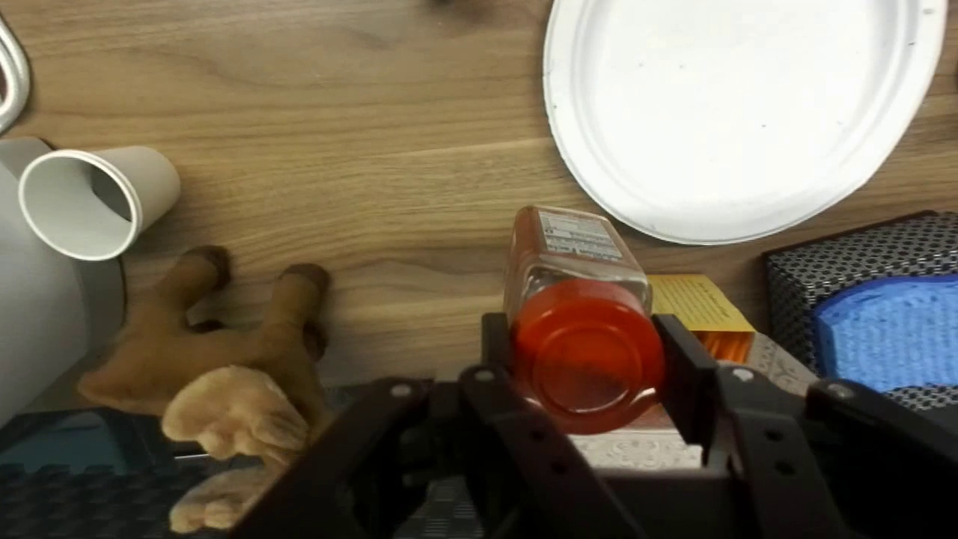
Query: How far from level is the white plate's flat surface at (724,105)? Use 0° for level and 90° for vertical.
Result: 1 degree.
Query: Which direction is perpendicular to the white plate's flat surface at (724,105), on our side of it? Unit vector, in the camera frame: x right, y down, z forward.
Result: x=-0.02, y=0.36, z=-0.93
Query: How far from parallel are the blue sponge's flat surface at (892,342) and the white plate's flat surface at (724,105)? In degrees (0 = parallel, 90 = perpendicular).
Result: 1 degree.
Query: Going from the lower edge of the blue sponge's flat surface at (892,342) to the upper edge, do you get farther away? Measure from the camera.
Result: No.
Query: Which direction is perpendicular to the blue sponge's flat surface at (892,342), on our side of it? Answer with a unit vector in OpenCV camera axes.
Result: x=0.00, y=0.36, z=-0.93
